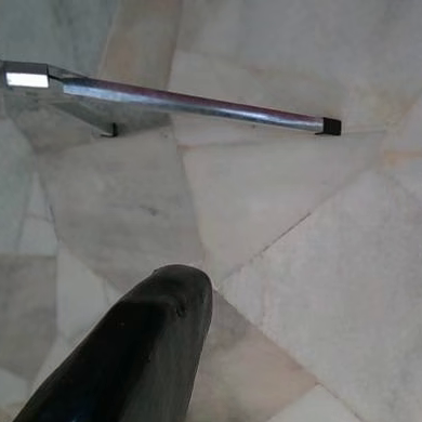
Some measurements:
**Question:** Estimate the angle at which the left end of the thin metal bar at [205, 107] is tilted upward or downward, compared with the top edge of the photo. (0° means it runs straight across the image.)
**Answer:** upward by 9 degrees

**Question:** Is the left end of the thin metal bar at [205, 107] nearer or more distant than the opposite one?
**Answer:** nearer

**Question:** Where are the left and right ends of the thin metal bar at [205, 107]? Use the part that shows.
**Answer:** [61, 85] and [329, 126]

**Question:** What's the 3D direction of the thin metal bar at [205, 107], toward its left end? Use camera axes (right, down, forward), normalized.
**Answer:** x=-0.90, y=0.02, z=-0.44

